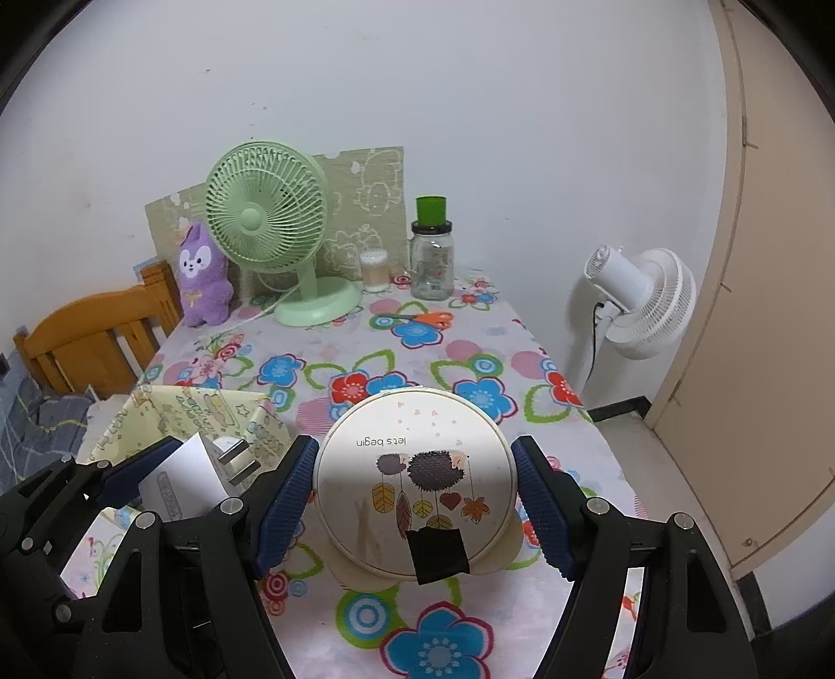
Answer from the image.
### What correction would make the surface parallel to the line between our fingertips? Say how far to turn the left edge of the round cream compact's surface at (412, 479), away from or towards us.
turn it 1° towards us

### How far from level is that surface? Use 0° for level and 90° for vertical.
17°

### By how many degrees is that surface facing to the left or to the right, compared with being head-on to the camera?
1° left

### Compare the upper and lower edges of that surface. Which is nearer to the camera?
lower

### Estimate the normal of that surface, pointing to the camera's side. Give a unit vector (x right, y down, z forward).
(-0.01, -0.62, -0.78)

